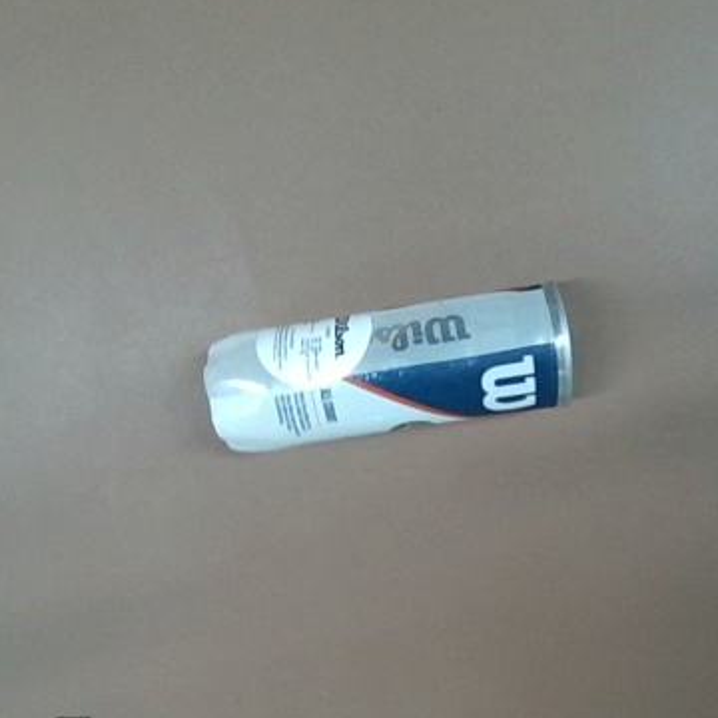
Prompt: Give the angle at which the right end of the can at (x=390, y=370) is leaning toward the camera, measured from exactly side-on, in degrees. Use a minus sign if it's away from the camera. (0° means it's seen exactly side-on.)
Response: 3

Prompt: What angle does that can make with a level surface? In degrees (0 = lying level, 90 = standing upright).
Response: 0 degrees

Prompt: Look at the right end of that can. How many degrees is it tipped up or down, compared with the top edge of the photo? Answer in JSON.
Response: {"direction": "up", "degrees": 10}

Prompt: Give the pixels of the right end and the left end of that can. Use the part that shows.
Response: (x=576, y=337) and (x=208, y=403)

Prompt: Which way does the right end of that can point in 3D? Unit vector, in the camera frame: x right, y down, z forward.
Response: (0.98, -0.18, -0.09)

